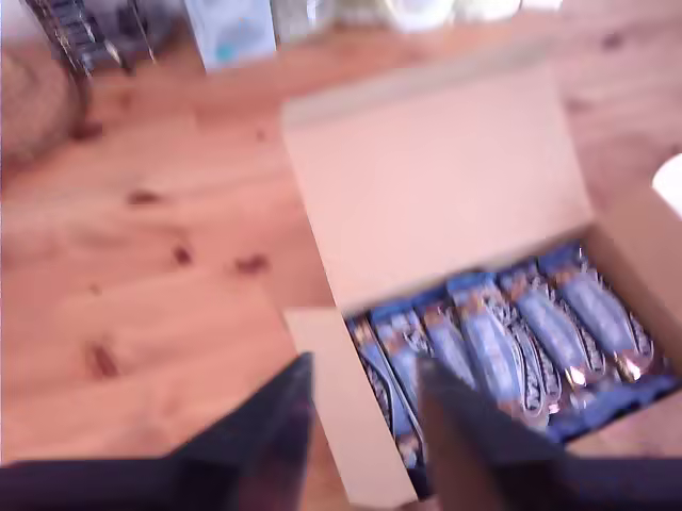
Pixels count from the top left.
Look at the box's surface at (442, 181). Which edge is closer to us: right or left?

left

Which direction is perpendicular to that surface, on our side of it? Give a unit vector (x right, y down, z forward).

x=0.14, y=-0.03, z=-0.99

